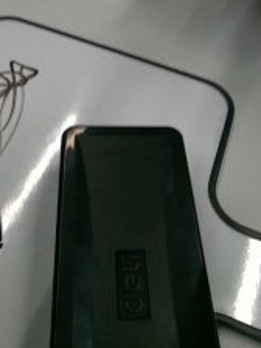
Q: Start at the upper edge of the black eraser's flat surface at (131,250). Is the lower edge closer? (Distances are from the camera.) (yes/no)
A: Yes
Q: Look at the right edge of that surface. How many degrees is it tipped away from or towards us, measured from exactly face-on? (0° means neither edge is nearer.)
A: Away from us by 7 deg
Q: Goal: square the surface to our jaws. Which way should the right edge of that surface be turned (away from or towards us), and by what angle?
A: Turn it towards us by 4 deg
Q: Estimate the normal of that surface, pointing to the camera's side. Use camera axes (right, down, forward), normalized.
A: x=0.11, y=-0.50, z=-0.86
